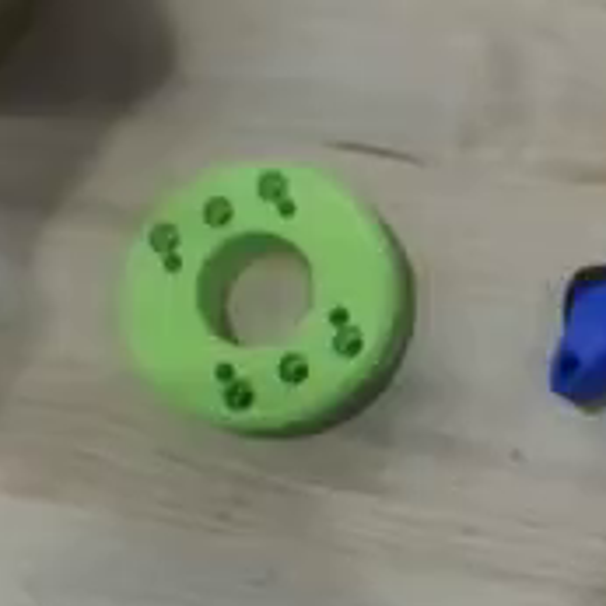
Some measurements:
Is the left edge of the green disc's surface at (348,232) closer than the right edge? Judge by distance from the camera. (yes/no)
No.
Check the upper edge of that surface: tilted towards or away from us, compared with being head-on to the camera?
Away.
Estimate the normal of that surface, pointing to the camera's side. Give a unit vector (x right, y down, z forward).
[-0.30, -0.30, -0.90]
